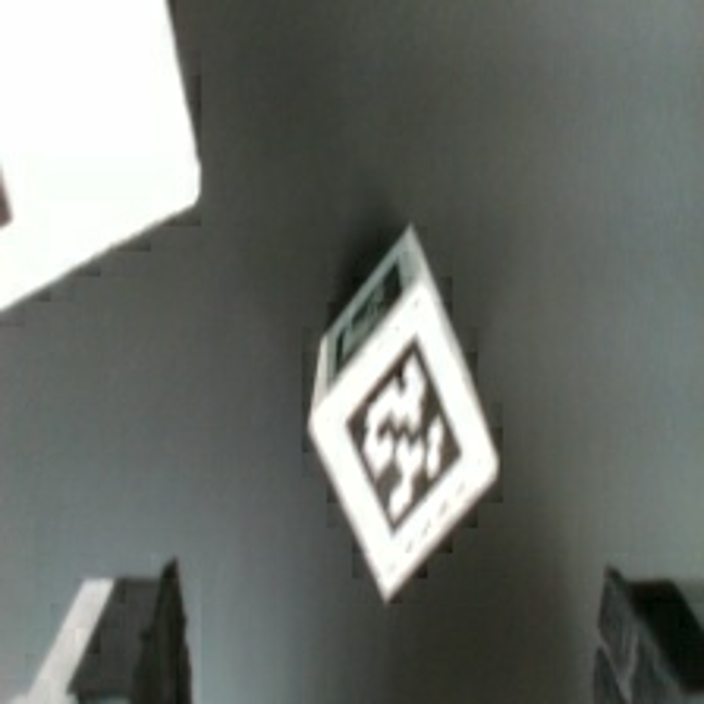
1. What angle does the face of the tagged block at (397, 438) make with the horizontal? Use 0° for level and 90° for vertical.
1 degree
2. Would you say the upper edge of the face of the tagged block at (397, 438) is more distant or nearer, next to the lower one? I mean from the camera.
Nearer
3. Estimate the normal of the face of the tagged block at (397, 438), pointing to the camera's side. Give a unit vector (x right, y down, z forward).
[0.00, 0.30, -0.95]
